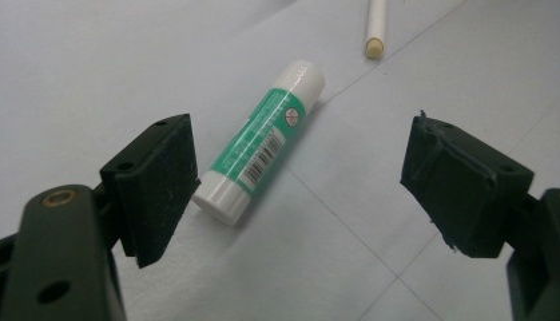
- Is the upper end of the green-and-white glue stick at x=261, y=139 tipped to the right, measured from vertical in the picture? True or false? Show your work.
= Ends: upper x=311, y=62; lower x=212, y=215
Result: True
